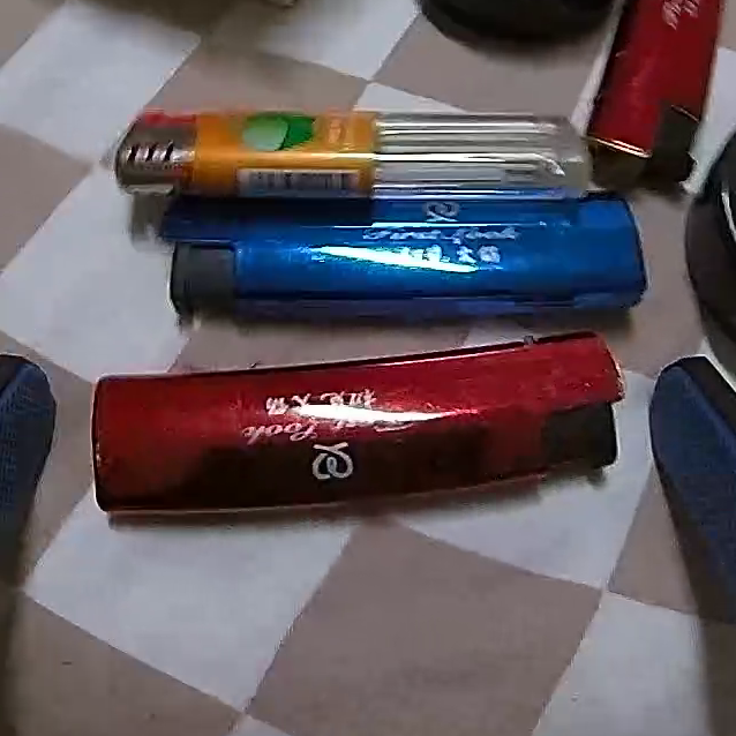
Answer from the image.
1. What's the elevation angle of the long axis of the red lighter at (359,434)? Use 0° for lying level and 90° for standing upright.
1°
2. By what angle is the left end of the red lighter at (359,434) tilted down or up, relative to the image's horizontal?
Down by 7°
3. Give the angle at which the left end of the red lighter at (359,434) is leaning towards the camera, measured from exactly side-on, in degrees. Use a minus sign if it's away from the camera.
1
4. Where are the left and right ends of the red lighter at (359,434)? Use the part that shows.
(91,453) and (623,389)
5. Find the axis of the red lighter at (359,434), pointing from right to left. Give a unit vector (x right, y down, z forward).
(-0.99, 0.12, -0.03)
